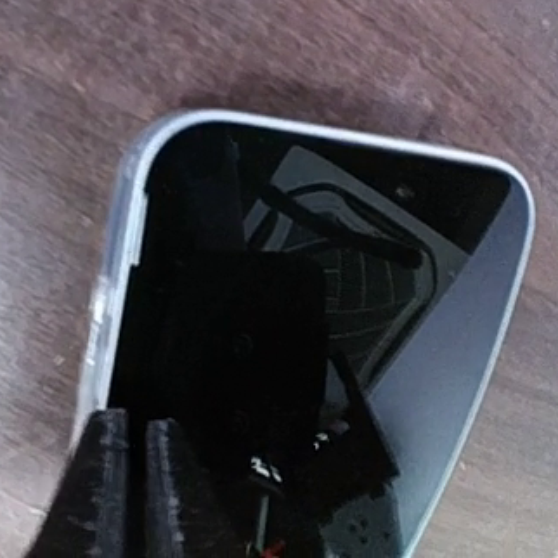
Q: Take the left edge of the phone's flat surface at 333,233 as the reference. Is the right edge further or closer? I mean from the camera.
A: Further
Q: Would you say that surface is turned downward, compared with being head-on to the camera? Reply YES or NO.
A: YES
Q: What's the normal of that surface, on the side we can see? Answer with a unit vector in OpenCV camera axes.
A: x=0.39, y=0.24, z=-0.89
